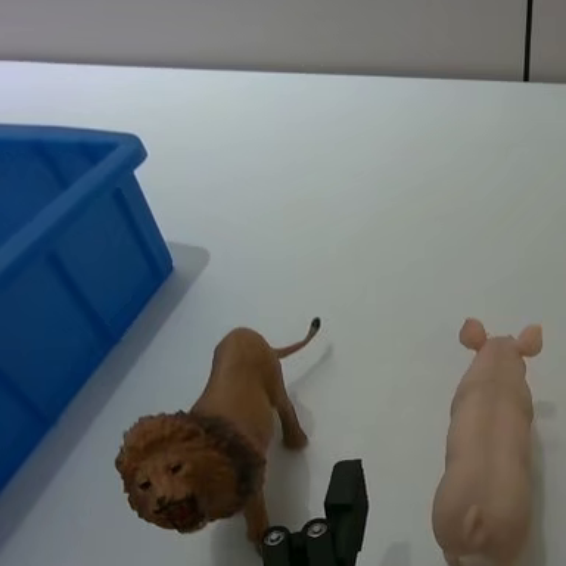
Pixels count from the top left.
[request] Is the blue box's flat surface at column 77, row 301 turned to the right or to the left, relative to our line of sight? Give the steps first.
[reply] Normal (right, down, forward): x=0.92, y=0.12, z=-0.37
Result: Right
